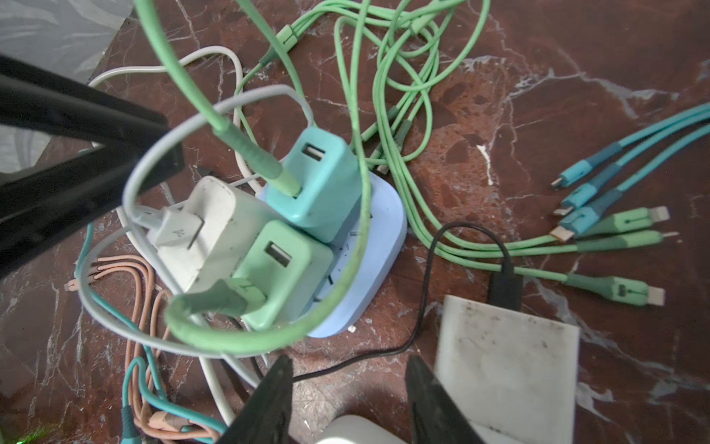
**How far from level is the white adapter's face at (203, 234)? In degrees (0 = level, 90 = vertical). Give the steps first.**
Normal (right, down, forward): [-0.24, -0.20, -0.95]
Up: [-0.28, -0.23, -0.93]
Result: 3°

